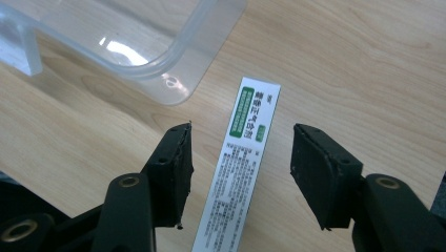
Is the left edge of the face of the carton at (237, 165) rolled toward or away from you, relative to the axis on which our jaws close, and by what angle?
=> away by 3°
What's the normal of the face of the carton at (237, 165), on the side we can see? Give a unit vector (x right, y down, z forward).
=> (-0.05, -0.18, -0.98)
